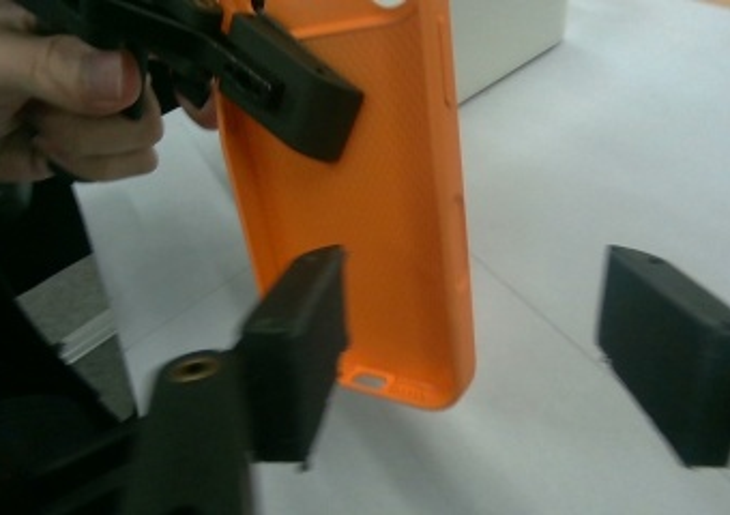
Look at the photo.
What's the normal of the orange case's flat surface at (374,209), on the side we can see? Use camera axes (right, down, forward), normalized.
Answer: [-0.54, 0.39, -0.75]
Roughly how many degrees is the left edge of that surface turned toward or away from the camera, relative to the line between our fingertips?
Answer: away from the camera by 26 deg
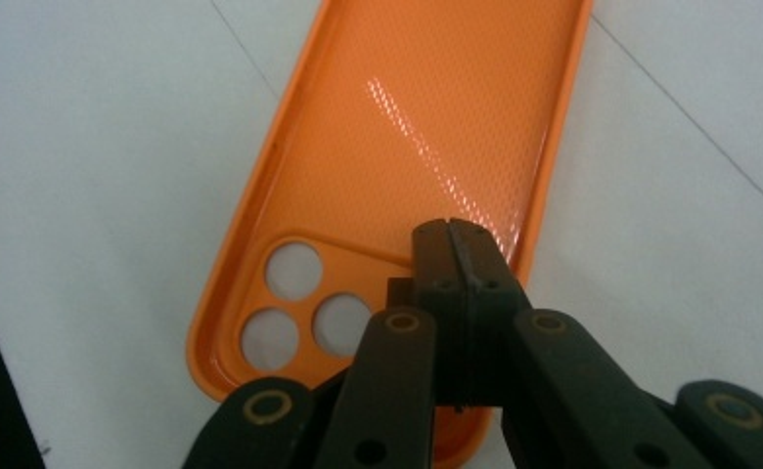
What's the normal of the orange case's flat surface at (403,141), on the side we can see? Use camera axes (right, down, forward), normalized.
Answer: [-0.14, -0.19, -0.97]
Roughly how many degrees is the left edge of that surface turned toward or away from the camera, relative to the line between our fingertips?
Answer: away from the camera by 5 deg
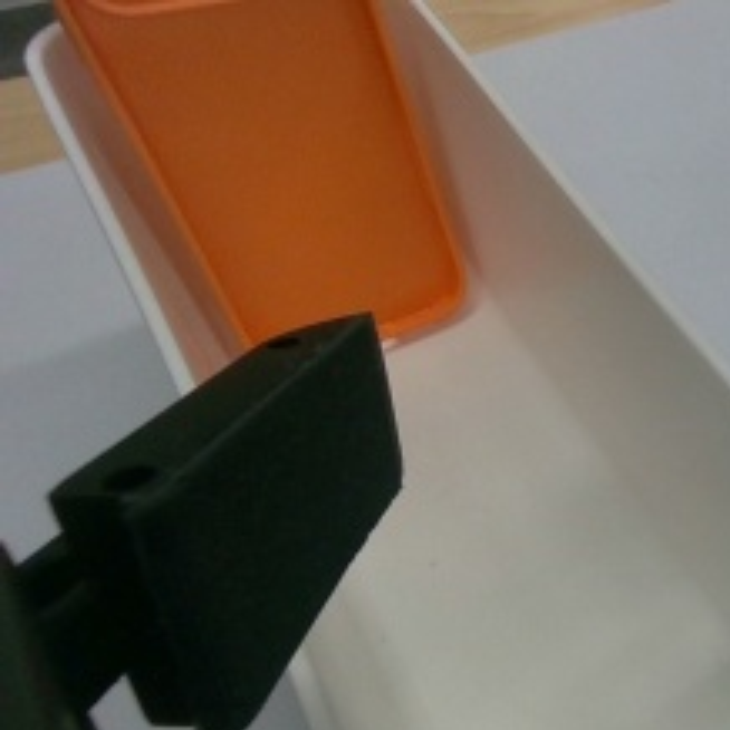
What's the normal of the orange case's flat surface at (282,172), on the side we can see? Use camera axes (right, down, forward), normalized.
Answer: [0.18, 0.36, -0.91]
